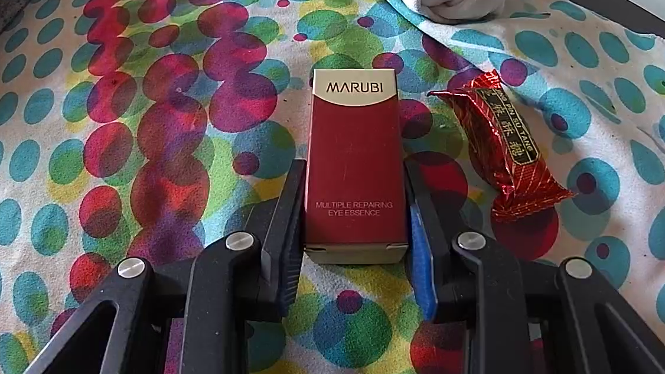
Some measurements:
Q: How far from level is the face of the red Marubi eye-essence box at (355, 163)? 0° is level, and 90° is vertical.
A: 2°
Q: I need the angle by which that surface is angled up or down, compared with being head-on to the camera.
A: 24° up
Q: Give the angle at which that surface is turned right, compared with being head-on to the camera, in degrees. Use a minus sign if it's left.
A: 0
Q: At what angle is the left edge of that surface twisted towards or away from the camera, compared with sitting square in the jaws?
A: 1° away from the camera
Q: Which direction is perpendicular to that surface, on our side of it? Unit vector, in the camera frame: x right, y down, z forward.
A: [-0.06, -0.35, -0.94]
